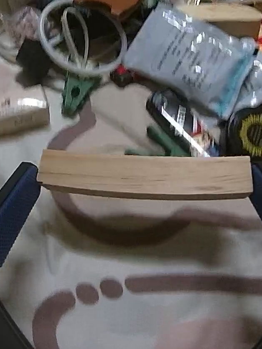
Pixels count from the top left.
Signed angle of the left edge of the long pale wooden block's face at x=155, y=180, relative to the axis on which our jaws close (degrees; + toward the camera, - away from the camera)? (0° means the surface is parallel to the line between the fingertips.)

-4

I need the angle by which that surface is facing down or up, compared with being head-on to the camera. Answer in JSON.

{"direction": "up", "degrees": 17}

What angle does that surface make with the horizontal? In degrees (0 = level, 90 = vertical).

11°

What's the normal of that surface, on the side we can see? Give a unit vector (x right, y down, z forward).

[-0.10, -0.31, -0.95]

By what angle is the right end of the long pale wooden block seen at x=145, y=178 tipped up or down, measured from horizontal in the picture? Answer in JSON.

{"direction": "down", "degrees": 2}

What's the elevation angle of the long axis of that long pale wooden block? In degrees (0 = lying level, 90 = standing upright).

9°

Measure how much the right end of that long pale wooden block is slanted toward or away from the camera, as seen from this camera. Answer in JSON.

{"direction": "toward", "degrees": 4}

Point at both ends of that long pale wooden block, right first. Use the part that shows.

x=252, y=177 and x=38, y=169

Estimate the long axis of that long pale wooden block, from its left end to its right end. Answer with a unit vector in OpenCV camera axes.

[0.99, 0.05, -0.12]

